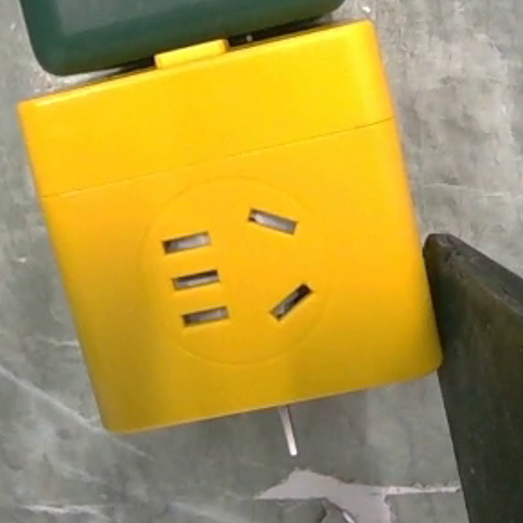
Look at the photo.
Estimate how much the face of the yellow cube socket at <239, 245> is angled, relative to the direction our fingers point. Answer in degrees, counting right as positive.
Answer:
-6
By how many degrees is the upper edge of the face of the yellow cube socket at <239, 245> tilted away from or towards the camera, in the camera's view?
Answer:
14 deg towards
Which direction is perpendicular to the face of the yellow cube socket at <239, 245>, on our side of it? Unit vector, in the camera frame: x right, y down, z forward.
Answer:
x=-0.06, y=0.26, z=-0.96
